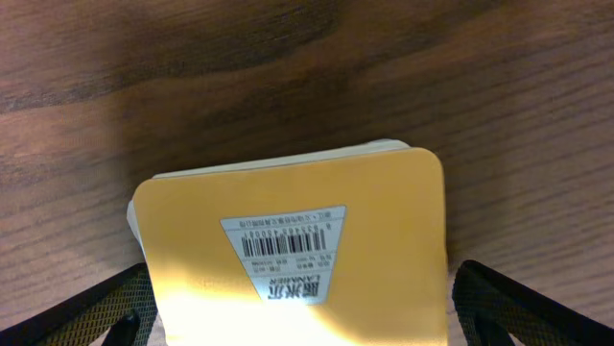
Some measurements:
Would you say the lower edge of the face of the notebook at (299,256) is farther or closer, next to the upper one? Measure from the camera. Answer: Farther.
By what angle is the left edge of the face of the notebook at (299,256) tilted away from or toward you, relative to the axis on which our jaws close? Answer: 1 deg away.
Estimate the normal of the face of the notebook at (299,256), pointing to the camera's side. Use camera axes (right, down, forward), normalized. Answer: (-0.02, 0.21, -0.98)
